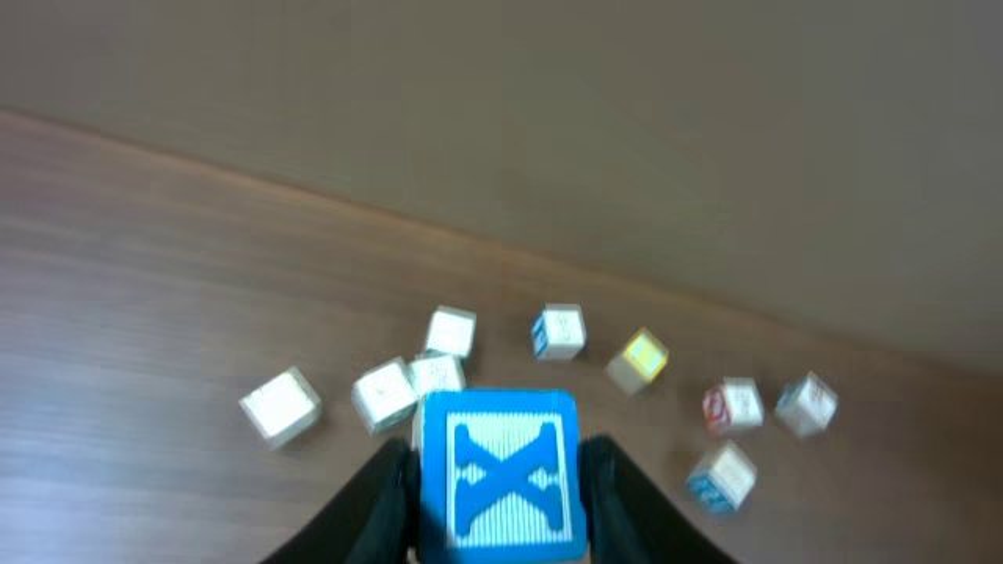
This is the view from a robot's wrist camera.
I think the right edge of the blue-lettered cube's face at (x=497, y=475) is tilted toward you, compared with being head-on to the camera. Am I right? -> No
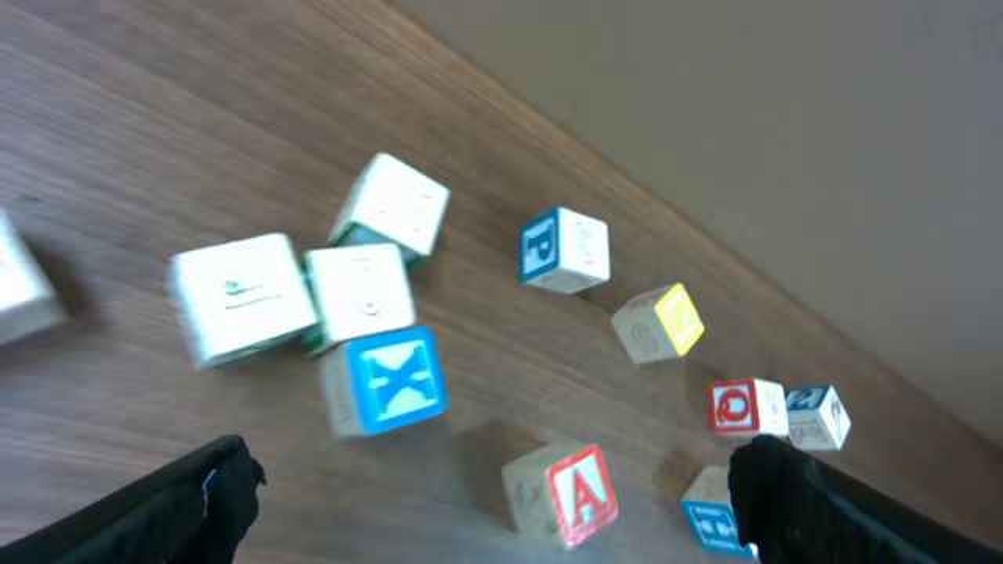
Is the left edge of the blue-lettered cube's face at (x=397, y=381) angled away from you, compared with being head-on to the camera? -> No
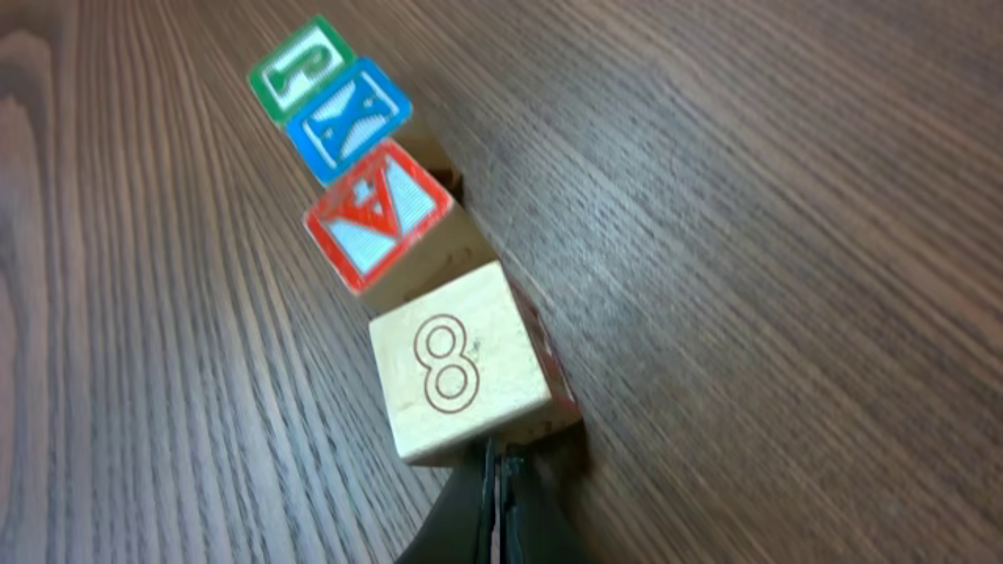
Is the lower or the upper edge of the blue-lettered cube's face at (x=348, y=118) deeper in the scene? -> The upper edge
